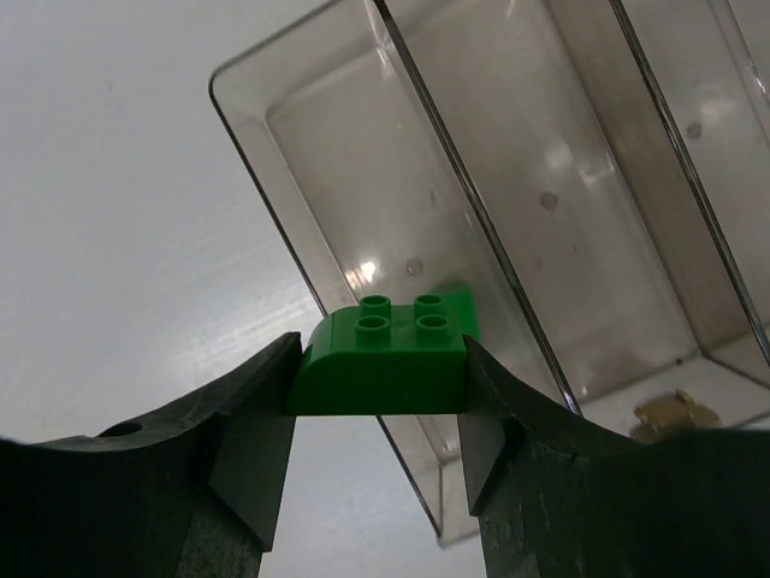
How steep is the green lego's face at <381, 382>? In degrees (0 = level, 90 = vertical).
14 degrees.

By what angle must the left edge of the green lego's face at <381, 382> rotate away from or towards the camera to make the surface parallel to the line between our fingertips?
Turn it 3 degrees away from the camera.

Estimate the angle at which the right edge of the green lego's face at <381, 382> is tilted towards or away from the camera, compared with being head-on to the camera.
1 degree away.

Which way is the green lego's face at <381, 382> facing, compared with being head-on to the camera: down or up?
Down.

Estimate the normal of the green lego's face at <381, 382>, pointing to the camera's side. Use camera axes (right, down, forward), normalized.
[0.02, 0.34, -0.94]

